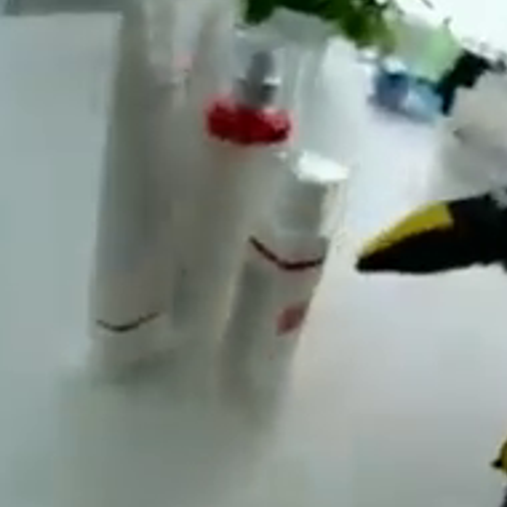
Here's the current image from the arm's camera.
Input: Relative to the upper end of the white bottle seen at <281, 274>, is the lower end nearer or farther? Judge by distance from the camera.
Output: Farther
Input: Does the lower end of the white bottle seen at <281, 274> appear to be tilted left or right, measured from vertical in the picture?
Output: Left
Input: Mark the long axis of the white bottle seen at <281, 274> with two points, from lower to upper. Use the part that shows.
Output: <243, 392> and <319, 156>
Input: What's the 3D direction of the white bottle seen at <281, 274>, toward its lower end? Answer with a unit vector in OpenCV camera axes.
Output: x=-0.25, y=0.87, z=0.44
